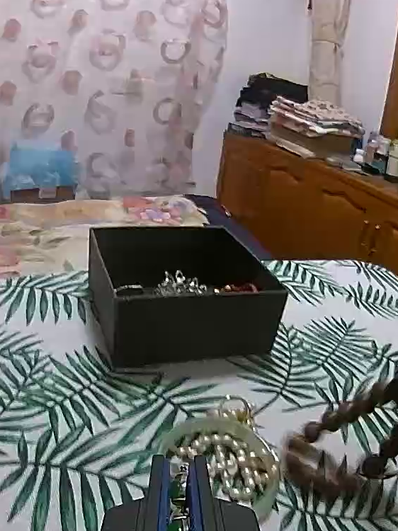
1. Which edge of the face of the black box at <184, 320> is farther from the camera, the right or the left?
Right.
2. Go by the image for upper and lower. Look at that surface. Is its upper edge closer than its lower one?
Yes.
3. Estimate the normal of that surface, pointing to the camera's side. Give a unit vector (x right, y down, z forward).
x=0.33, y=0.45, z=-0.83
